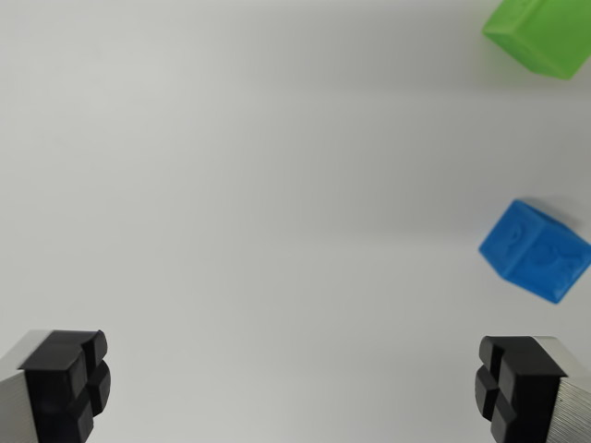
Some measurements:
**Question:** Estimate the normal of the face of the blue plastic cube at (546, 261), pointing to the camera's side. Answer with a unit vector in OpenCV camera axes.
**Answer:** [0.02, 0.36, -0.93]

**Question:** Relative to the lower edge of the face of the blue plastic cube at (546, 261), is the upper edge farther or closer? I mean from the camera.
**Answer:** closer

